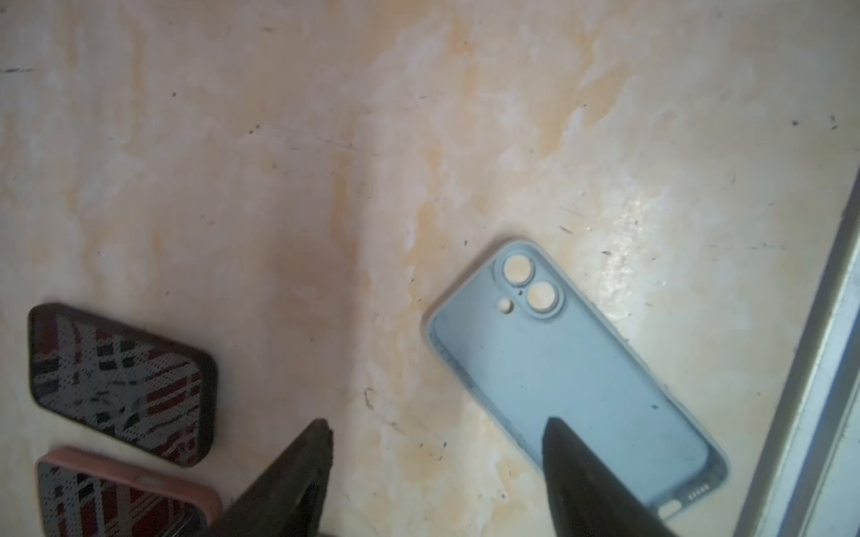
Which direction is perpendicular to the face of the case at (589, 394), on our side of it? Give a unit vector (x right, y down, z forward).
[-0.21, 0.12, -0.97]
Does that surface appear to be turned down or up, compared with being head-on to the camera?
down
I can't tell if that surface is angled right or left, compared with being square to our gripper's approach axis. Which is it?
left
